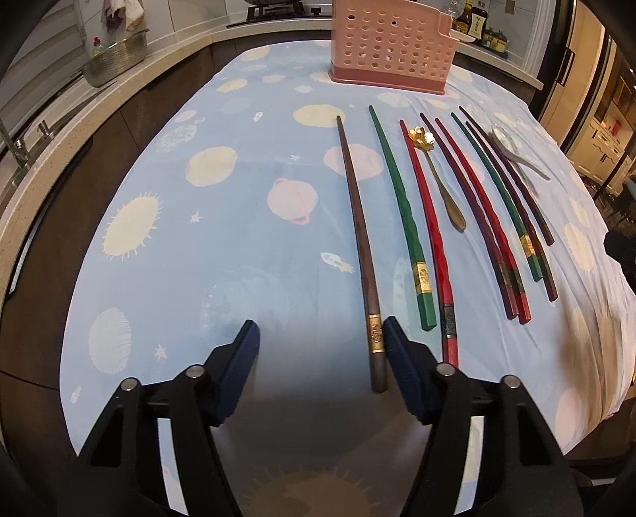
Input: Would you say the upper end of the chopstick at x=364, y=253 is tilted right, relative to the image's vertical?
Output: No
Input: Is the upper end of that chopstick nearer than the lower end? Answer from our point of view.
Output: No
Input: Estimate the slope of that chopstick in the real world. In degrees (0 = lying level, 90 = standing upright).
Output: 1°
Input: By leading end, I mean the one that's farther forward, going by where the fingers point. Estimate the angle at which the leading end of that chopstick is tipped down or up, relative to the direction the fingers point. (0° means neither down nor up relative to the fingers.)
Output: Up by 45°
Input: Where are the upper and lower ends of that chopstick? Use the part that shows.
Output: x=337, y=116 and x=381, y=392
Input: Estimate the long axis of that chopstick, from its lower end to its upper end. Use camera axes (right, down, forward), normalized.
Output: (-0.04, -0.87, 0.49)
